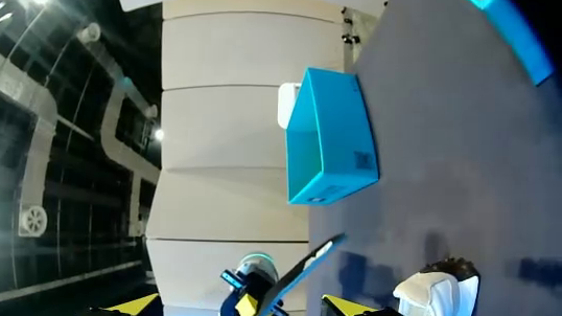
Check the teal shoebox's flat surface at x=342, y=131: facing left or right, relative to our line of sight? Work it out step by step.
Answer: Normal (right, down, forward): x=0.17, y=-0.37, z=-0.91
Result: right
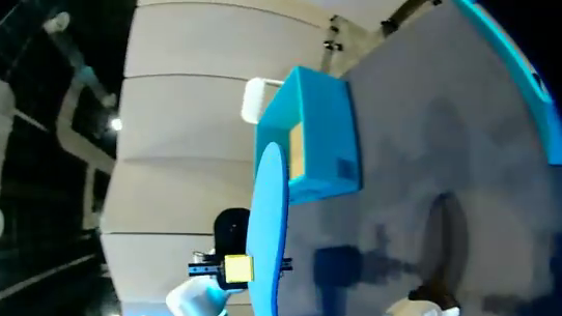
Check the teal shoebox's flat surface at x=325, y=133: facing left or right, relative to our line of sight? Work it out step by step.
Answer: Normal (right, down, forward): x=0.39, y=-0.32, z=-0.86
Result: right
